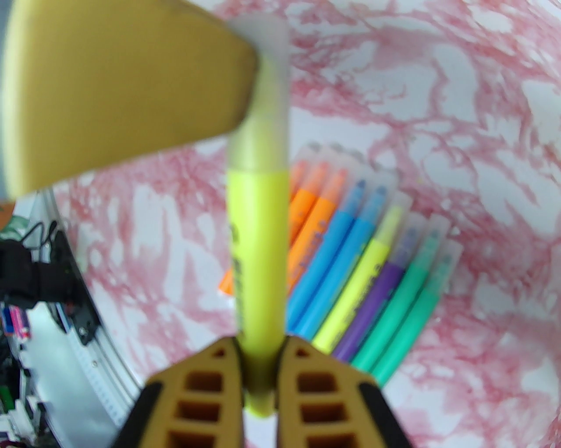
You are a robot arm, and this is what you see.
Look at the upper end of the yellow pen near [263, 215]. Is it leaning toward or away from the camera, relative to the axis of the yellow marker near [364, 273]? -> toward
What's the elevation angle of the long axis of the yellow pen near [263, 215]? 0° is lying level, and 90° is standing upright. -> 23 degrees
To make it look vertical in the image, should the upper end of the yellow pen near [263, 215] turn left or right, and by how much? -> turn it 2 degrees left
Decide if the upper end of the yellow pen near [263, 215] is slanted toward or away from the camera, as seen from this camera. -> toward
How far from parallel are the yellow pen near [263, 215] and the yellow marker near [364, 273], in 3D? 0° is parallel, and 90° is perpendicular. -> 30 degrees
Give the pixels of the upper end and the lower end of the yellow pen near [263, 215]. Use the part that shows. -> [268, 14] and [257, 416]
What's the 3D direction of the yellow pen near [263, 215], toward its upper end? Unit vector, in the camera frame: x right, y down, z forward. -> x=0.04, y=-0.95, z=-0.30
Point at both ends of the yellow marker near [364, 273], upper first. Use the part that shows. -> [404, 193] and [318, 349]
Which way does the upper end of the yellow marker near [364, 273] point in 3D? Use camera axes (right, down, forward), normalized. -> x=0.47, y=-0.88, z=-0.03
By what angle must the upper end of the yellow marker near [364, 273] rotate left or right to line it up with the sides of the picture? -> turn it 29 degrees left
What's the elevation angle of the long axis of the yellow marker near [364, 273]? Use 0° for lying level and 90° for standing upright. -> 2 degrees
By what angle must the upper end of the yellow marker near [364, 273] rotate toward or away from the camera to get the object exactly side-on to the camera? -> turn it 3 degrees away from the camera
